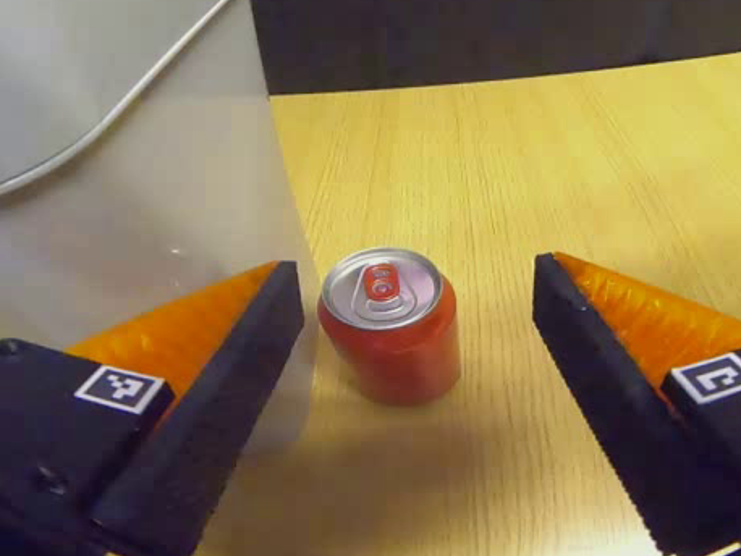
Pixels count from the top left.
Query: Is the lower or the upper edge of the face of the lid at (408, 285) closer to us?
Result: Lower.
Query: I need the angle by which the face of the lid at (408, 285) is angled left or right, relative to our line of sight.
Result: Left by 8°.
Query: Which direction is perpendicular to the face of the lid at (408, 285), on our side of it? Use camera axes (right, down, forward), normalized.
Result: (-0.17, -0.50, -0.85)
